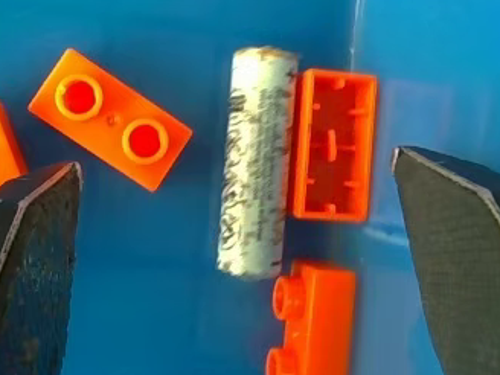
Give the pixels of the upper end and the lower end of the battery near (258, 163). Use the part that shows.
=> (266, 47) and (249, 279)
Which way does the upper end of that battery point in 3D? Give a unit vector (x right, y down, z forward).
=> x=0.08, y=-1.00, z=-0.04
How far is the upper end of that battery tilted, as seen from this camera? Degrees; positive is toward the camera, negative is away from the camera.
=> 0
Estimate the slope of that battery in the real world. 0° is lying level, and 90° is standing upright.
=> 1°
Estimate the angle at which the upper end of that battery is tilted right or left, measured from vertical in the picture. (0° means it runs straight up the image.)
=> 4° right
